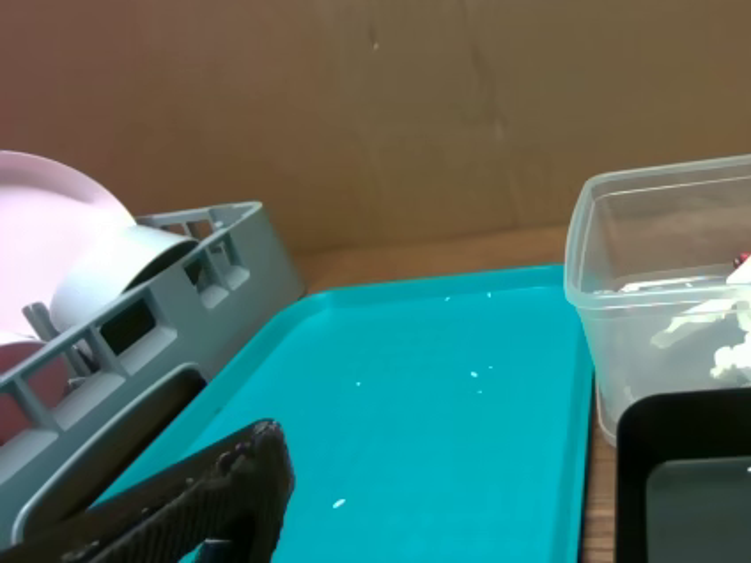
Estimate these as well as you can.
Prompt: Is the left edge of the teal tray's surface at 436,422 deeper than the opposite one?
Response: Yes.

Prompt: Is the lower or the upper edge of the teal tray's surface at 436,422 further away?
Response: Upper.

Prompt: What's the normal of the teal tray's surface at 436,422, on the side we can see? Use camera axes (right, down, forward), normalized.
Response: x=-0.30, y=-0.86, z=-0.41

